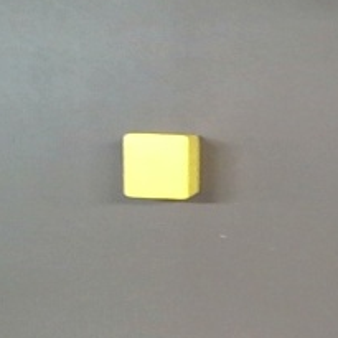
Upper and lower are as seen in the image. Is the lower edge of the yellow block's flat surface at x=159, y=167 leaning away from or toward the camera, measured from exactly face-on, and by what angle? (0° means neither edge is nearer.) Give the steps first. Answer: Normal (right, down, forward): x=-0.19, y=0.00, z=-0.98
Result: 0 degrees
